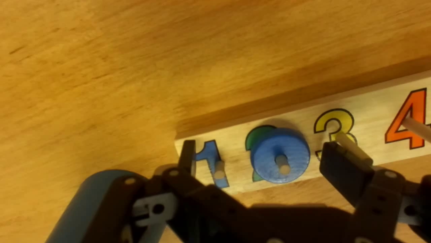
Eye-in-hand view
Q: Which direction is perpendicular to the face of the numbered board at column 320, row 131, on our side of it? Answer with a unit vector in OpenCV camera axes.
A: x=-0.03, y=0.42, z=-0.91
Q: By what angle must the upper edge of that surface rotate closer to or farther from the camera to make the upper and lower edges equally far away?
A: turn it farther from the camera by 29°
